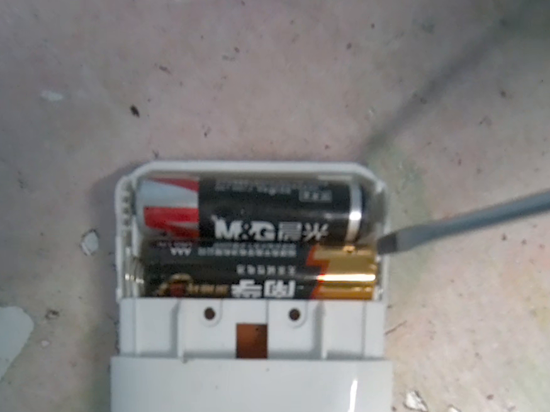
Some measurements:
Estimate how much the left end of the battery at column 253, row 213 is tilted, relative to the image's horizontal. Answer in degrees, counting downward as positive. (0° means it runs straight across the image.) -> -3
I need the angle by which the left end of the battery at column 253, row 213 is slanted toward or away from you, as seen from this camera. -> 2° toward me.
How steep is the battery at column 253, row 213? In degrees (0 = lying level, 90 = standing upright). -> 0°.
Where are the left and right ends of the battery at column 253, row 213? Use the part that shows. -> column 135, row 207 and column 370, row 219
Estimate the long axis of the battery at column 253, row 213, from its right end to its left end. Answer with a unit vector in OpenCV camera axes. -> x=-0.99, y=-0.06, z=-0.08
